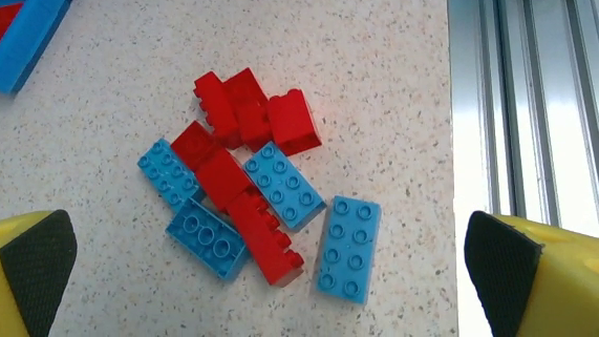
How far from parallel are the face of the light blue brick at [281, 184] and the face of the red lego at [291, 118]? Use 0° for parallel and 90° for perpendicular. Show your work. Normal (right, down, forward): [-0.23, -0.27, -0.93]
Other normal: [-0.24, -0.26, -0.94]
Result: 1 degree
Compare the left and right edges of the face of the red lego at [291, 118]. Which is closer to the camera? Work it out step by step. Normal (right, down, forward): [-0.24, -0.26, -0.94]
Result: Right
